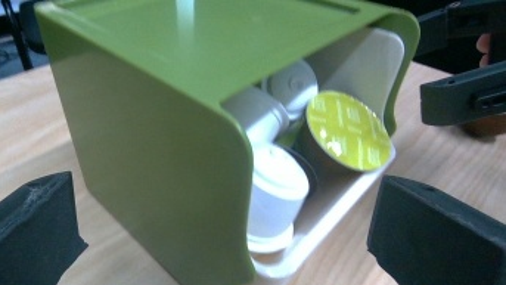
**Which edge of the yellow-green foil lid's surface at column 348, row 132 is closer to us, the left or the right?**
The left edge

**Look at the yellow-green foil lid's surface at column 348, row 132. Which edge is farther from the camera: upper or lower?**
The upper edge

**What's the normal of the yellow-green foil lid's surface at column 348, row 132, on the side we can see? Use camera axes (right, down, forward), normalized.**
[0.41, -0.50, -0.76]

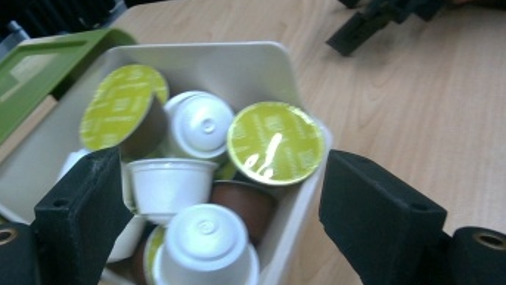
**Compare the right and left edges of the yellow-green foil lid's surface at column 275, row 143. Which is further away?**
The right edge

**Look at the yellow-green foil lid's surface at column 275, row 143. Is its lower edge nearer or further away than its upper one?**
Nearer

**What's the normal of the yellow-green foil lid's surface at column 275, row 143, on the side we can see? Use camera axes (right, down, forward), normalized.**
[0.12, -0.49, -0.86]

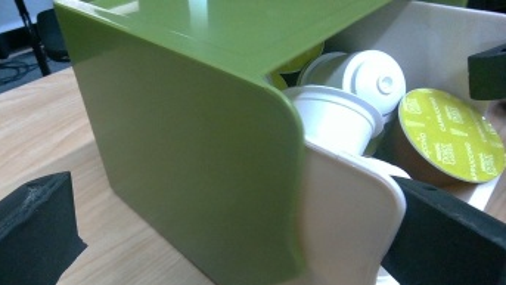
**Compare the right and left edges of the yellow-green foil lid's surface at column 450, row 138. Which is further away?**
The right edge

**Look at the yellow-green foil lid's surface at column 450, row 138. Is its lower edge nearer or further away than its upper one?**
Nearer

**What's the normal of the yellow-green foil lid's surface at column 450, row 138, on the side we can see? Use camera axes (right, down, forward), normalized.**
[0.25, -0.54, -0.81]

